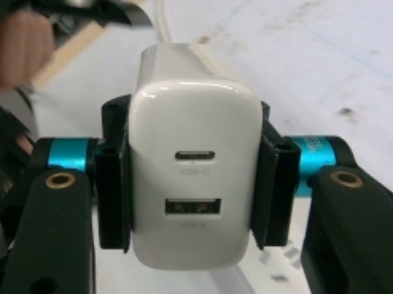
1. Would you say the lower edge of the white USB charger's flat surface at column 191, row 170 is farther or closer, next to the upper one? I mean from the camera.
farther
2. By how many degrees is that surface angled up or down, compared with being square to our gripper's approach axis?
2 deg up
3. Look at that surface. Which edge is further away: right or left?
the right edge
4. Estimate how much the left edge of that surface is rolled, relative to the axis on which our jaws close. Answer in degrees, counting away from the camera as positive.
-1
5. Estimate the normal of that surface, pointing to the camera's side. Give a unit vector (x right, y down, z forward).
(0.16, 0.39, -0.91)
